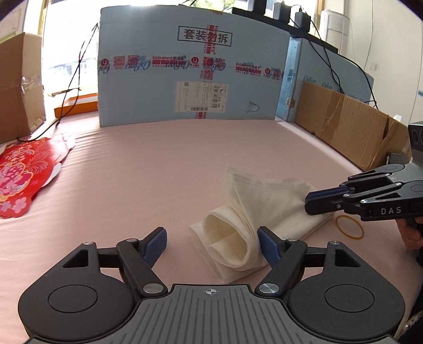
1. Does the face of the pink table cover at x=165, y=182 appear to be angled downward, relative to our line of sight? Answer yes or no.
No
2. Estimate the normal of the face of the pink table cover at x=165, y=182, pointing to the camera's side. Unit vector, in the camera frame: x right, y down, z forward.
x=0.11, y=-0.85, z=-0.52
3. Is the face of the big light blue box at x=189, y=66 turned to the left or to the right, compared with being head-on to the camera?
Right
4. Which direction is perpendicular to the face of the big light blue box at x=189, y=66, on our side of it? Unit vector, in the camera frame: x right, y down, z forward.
x=0.37, y=0.50, z=-0.79
